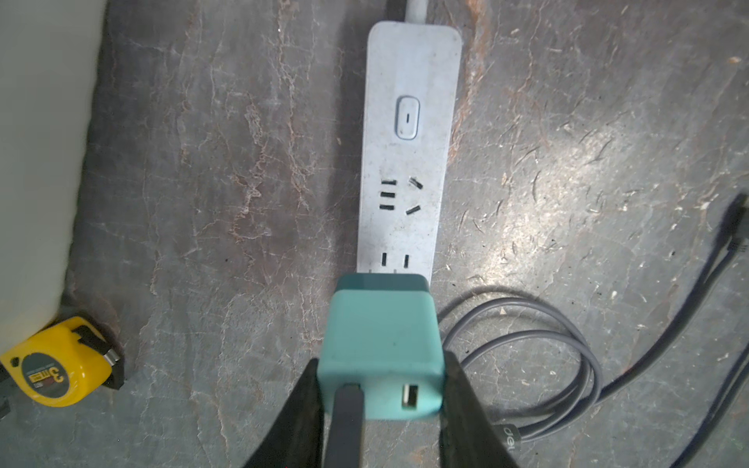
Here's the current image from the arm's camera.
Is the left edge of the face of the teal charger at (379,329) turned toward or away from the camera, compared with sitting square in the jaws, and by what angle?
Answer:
0 degrees.
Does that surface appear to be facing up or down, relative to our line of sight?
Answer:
Up.
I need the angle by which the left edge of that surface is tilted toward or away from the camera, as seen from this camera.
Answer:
Away from the camera by 1 degree.
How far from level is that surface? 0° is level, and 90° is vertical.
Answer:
79 degrees.
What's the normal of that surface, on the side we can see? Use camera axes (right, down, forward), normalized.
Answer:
[-0.02, -0.87, -0.50]
